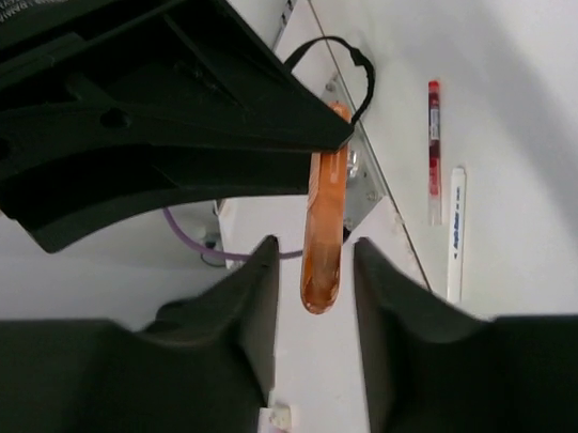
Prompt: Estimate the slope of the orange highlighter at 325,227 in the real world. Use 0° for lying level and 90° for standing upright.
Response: 16°

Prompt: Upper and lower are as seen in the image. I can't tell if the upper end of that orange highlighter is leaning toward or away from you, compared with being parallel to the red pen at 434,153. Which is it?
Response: away from me

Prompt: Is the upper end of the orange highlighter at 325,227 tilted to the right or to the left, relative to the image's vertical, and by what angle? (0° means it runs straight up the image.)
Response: 4° to the right

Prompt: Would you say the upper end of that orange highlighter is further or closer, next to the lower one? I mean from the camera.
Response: further

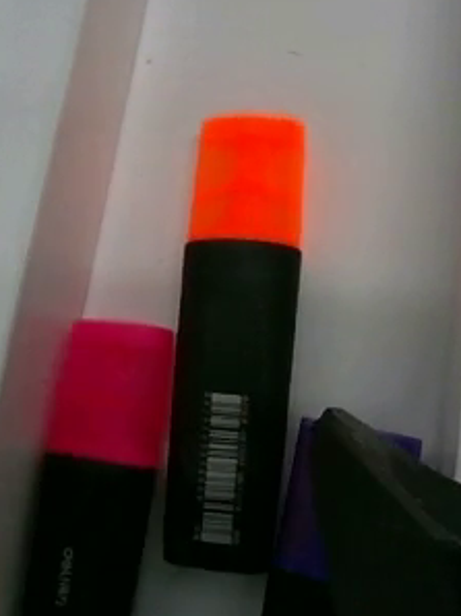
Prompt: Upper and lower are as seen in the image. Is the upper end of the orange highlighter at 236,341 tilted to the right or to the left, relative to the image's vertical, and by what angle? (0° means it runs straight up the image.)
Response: 6° to the right

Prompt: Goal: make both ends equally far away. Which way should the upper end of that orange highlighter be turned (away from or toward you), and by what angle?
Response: turn it 6° toward me

